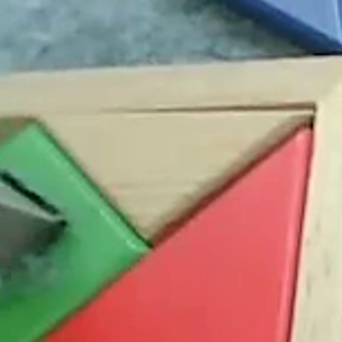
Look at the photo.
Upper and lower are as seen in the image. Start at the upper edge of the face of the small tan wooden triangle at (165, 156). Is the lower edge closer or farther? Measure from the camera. closer
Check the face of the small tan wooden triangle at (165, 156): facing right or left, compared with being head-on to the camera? left
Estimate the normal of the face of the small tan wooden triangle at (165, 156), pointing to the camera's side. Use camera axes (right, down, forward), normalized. [-0.44, -0.49, -0.75]
